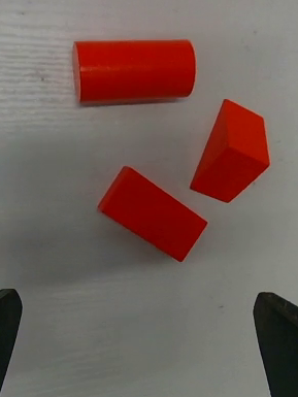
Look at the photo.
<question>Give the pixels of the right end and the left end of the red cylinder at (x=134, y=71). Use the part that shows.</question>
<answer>(x=195, y=67) and (x=74, y=76)</answer>
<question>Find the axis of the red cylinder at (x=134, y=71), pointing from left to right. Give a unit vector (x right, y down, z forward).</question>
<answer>[0.96, -0.14, 0.26]</answer>
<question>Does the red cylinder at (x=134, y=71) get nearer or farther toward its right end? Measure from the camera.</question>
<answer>farther</answer>
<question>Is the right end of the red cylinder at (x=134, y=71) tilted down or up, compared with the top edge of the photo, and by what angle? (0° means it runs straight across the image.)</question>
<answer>4° up</answer>
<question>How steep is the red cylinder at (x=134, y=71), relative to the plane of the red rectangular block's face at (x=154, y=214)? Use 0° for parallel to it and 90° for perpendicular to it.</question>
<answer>2°</answer>
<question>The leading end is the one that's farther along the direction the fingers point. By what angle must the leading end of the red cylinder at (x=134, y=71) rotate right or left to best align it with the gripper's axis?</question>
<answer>turn it 73° left</answer>
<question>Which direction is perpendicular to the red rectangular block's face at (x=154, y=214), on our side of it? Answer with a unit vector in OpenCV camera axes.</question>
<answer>[0.24, 0.13, -0.96]</answer>
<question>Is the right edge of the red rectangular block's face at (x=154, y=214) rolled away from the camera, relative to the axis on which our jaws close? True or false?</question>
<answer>true</answer>
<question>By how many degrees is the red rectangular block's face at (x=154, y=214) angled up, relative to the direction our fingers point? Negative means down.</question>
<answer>35</answer>
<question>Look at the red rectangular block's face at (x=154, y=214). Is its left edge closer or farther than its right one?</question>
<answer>closer</answer>
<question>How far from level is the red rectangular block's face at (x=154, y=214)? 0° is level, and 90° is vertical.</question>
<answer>2°</answer>
